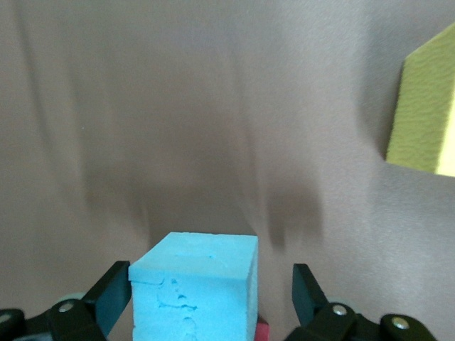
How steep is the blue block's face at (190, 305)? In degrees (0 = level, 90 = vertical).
1 degree
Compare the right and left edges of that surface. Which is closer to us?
right
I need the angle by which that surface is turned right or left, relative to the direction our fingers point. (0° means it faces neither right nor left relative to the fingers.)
12 degrees left
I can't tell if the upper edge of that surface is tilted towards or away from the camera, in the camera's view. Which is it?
towards
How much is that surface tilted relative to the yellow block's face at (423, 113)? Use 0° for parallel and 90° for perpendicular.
89 degrees
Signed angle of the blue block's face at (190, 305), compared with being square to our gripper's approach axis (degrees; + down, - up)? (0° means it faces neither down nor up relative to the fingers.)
1
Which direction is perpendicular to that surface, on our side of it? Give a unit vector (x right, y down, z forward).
[-0.21, 0.09, -0.97]
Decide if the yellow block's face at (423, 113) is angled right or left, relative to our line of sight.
left
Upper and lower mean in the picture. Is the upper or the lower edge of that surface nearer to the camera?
lower
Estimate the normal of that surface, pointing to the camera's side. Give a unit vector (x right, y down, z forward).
[-0.97, -0.13, 0.22]
